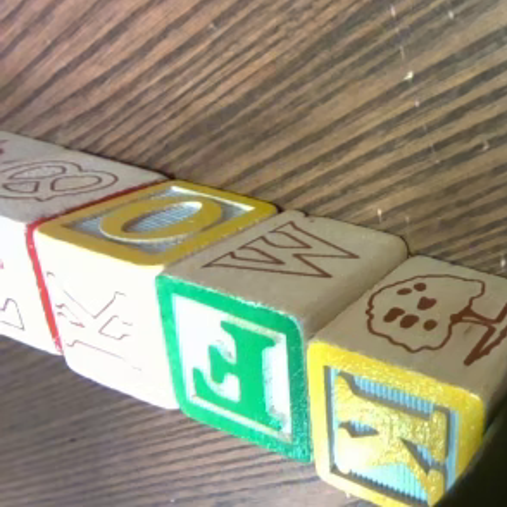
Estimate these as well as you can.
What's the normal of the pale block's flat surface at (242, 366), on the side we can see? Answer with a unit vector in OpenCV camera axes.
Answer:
(-0.70, 0.35, -0.63)
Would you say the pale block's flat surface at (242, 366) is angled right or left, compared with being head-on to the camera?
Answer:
left
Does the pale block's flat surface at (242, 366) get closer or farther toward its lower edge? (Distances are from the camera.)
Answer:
farther
